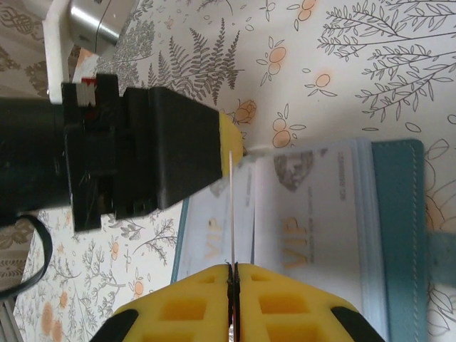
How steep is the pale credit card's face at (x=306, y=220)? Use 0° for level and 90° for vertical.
4°
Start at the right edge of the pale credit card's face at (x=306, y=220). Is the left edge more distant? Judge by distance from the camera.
yes
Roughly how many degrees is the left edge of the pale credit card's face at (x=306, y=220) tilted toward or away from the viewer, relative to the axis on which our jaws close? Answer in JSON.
{"direction": "away", "degrees": 39}
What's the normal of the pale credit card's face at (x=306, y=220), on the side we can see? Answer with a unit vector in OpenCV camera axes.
x=-0.63, y=-0.23, z=-0.74
